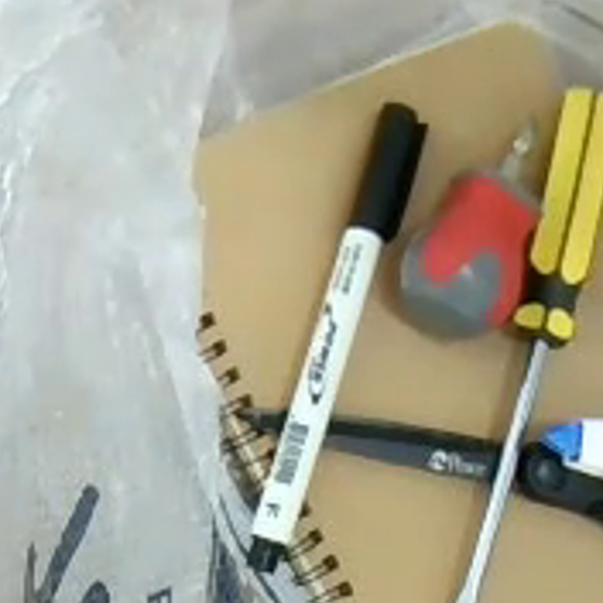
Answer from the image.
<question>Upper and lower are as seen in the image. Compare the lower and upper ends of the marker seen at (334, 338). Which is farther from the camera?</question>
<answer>upper</answer>
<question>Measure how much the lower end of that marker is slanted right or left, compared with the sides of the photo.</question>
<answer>left by 18°</answer>
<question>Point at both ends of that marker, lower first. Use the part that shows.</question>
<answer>(256, 569) and (408, 106)</answer>
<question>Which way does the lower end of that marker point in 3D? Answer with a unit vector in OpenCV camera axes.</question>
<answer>x=-0.30, y=0.89, z=-0.34</answer>
